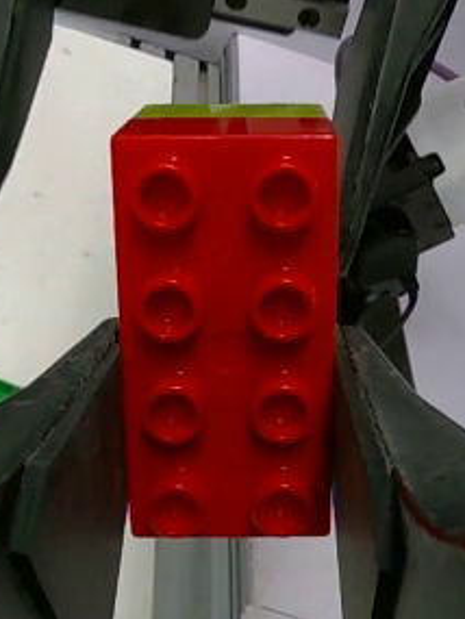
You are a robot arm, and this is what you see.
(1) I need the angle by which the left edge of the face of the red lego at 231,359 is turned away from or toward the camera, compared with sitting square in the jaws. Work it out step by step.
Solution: Normal (right, down, forward): [-0.01, 0.31, -0.95]
Line between the fingertips: [1.00, 0.00, -0.05]
Result: toward the camera by 2 deg
